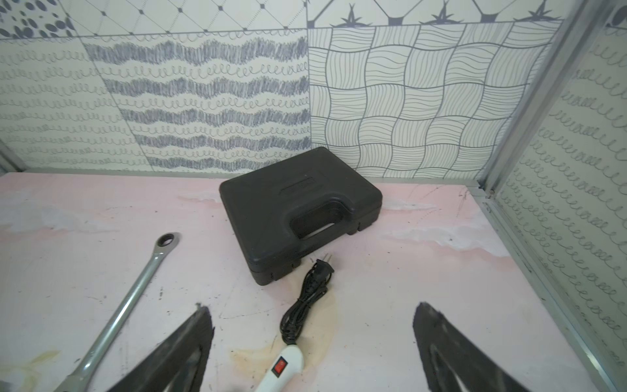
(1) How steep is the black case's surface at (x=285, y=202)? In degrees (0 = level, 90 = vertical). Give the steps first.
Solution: Normal (right, down, forward): [-0.02, -0.74, -0.67]
Up: [-0.03, -0.75, -0.66]
Result: 1 degree
